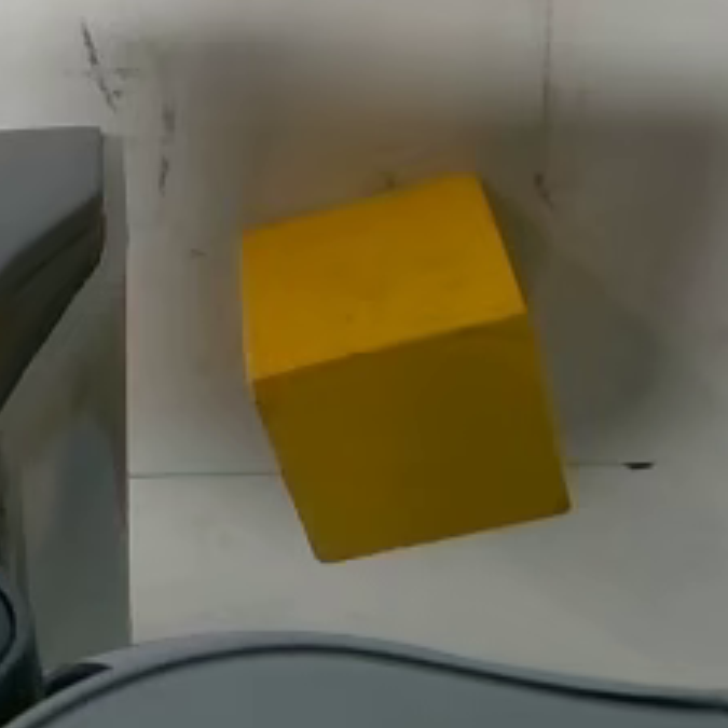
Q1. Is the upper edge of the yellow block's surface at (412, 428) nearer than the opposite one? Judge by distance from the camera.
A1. Yes

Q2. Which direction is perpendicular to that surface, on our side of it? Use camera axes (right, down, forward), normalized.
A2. [0.13, 0.61, -0.79]

